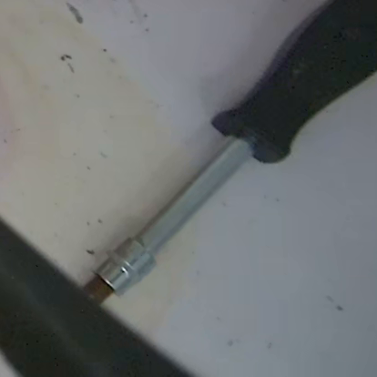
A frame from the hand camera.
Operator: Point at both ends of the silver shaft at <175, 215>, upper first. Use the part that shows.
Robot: <246, 141> and <107, 286>
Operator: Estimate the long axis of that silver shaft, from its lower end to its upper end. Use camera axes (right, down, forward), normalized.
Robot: (0.59, -0.70, 0.39)
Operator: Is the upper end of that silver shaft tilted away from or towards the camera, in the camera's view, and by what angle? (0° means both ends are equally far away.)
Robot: 22° away
